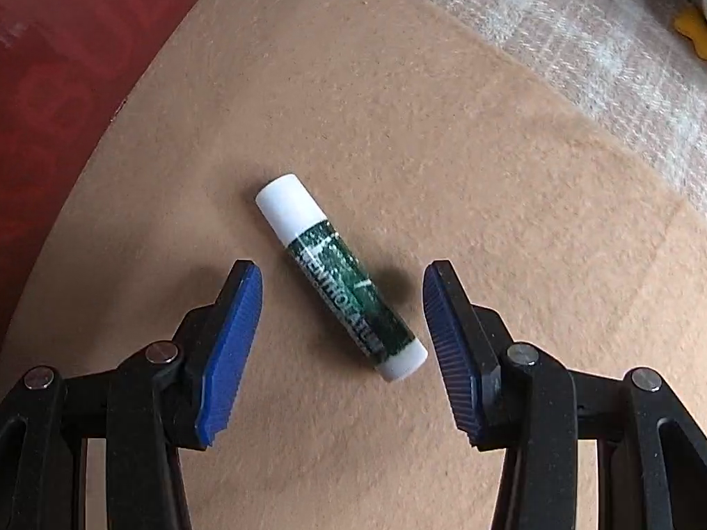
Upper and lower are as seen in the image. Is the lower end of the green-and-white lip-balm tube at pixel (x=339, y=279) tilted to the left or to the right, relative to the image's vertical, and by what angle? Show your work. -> Ends: lower (x=410, y=374); upper (x=270, y=182)
Result: 36° to the right
